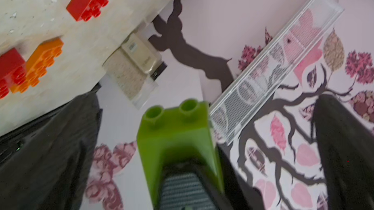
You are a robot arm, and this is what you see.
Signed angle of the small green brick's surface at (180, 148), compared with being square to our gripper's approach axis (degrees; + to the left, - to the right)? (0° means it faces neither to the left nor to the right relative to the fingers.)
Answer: -4
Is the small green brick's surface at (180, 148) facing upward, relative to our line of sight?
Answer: Nope
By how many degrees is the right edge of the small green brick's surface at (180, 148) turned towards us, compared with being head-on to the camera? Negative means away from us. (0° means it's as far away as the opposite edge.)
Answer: -1
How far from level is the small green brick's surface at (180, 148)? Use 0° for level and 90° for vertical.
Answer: 69 degrees
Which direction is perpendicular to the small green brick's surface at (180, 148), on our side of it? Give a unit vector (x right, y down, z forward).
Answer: (0.03, 0.61, -0.79)
